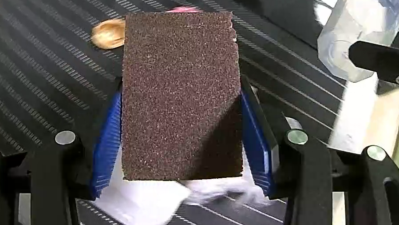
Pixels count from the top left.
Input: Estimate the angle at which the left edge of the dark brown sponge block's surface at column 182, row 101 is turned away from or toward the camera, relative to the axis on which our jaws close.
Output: 0°
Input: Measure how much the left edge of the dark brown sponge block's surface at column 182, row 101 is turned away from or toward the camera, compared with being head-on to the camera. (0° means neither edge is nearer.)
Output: toward by 2°
